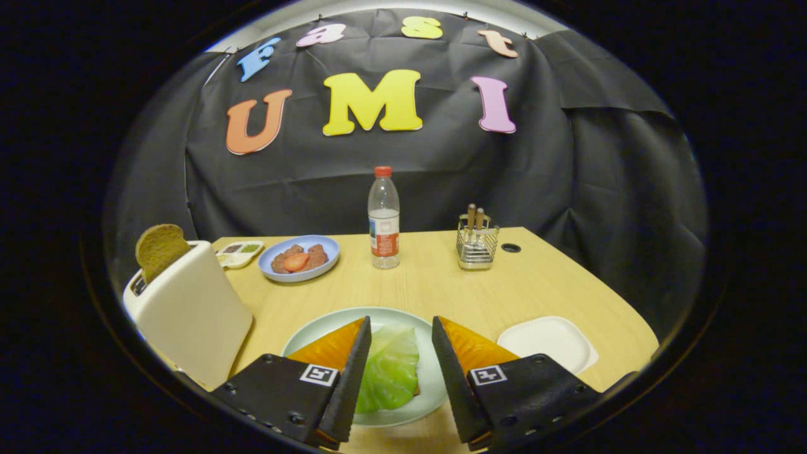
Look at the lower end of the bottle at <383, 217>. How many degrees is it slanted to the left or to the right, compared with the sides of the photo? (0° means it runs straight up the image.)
2° right.
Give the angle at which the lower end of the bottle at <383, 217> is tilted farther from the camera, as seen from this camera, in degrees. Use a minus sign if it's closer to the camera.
12
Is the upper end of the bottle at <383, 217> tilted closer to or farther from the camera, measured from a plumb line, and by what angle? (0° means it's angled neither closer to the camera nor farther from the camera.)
5° farther.
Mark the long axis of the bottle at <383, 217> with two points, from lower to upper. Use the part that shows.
<386, 268> and <382, 166>
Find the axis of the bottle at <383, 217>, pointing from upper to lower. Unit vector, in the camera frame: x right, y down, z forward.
[0.01, 0.97, 0.25]
